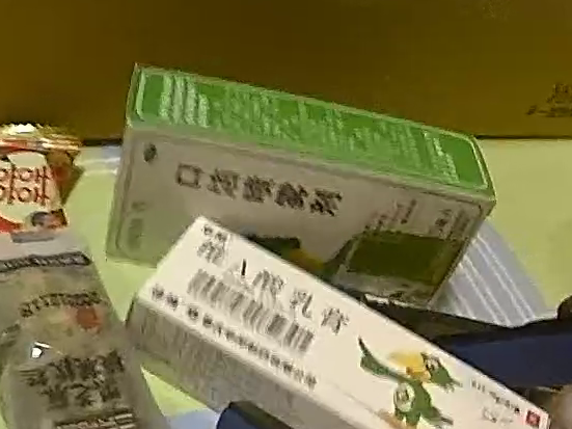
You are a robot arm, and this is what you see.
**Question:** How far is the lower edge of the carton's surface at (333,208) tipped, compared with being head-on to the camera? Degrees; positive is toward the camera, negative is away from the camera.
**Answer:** -38

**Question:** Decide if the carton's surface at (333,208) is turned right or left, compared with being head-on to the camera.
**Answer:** right

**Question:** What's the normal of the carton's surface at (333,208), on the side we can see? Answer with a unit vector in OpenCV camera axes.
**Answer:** (0.10, 0.61, -0.79)

